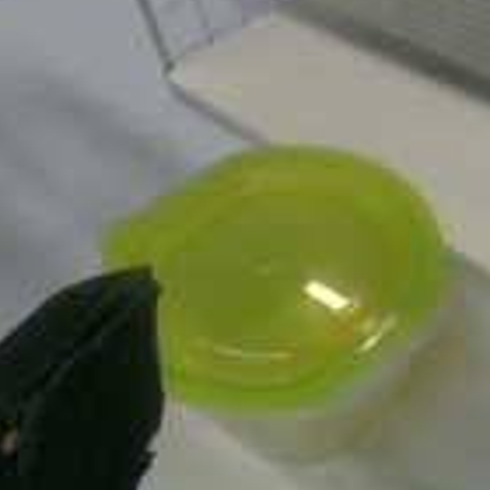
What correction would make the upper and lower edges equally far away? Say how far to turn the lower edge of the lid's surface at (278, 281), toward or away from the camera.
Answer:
turn it 42° away from the camera
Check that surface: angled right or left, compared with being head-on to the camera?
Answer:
left
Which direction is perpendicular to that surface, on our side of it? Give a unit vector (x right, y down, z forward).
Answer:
x=-0.25, y=-0.69, z=-0.68
